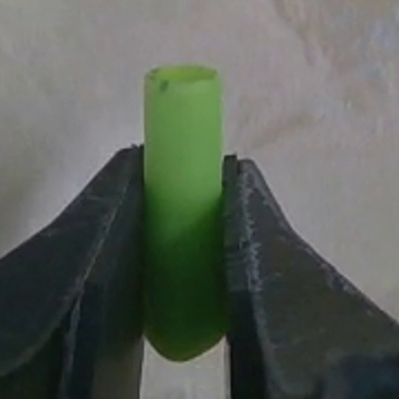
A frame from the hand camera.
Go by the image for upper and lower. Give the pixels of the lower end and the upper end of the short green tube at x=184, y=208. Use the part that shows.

x=185, y=360 and x=184, y=65

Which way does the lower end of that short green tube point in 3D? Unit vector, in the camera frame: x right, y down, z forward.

x=0.00, y=0.93, z=0.36

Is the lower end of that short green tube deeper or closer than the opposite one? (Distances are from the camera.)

deeper

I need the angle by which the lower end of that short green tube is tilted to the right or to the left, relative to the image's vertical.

0°

